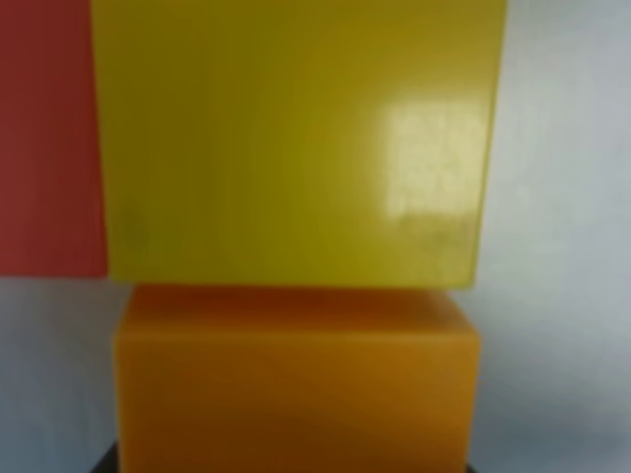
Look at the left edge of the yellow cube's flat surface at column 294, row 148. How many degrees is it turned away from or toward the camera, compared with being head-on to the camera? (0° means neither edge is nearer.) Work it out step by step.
Normal (right, down, forward): x=0.09, y=0.21, z=-0.97
Result: 3 deg toward
